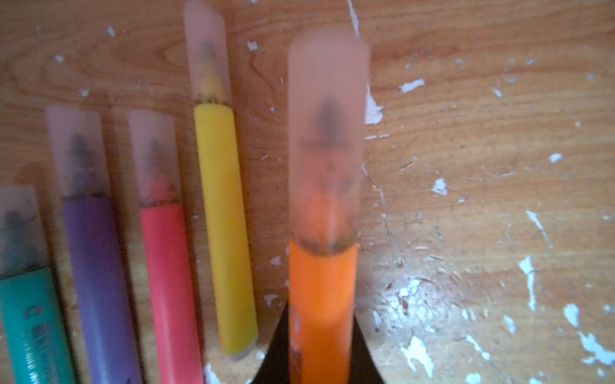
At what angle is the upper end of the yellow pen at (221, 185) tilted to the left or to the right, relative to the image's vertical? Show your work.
Ends: upper (200, 0); lower (241, 358)
Result: 6° left
